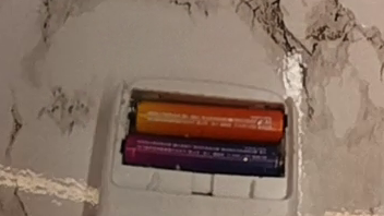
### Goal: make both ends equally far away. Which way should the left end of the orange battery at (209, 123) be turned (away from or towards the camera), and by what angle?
Turn it 6° away from the camera.

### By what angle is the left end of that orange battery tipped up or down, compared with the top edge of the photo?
4° up.

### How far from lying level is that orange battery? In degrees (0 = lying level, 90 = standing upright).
1°.

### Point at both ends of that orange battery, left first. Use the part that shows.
(136, 116) and (283, 128)

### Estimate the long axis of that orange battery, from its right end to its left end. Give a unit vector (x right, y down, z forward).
x=-1.00, y=-0.08, z=-0.05

